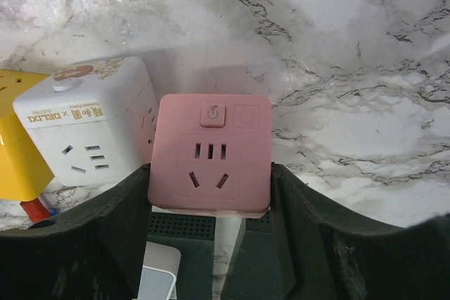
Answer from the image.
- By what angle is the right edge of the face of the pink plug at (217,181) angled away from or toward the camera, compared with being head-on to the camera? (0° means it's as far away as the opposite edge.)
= toward the camera by 4 deg
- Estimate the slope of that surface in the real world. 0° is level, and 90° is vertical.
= 48 deg
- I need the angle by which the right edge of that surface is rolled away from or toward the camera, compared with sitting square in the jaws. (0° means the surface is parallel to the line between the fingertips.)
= toward the camera by 1 deg
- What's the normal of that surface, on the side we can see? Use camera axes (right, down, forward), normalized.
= (-0.04, -0.20, -0.98)
